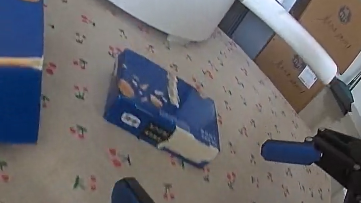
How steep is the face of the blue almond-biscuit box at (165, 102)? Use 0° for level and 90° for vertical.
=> 3 degrees
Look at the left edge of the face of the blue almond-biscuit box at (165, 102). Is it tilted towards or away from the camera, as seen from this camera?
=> Towards
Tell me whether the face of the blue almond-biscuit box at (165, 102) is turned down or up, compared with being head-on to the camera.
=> Up
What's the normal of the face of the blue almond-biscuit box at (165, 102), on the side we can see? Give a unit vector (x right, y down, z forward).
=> x=0.59, y=-0.63, z=-0.50
